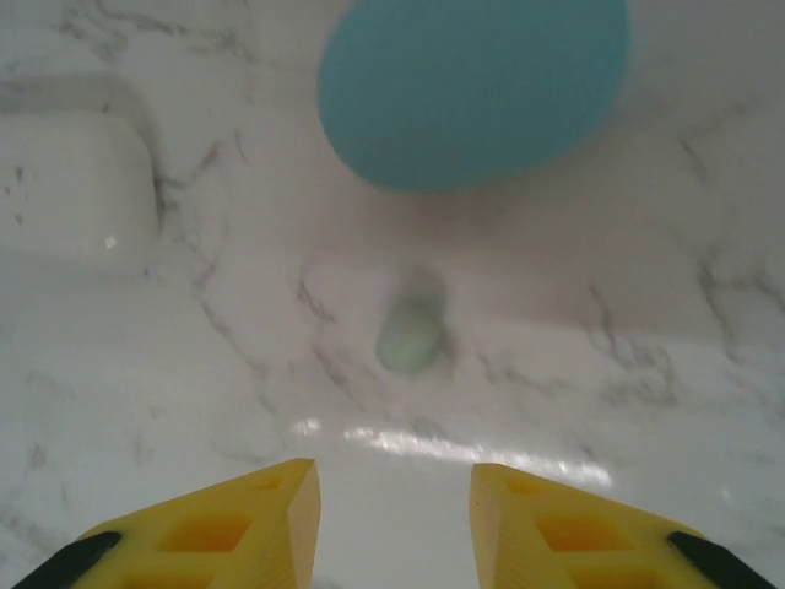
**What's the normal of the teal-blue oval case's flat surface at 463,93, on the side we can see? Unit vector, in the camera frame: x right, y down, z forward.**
x=-0.30, y=0.28, z=-0.91

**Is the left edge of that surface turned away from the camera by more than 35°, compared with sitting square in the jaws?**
No

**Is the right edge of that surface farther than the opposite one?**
No

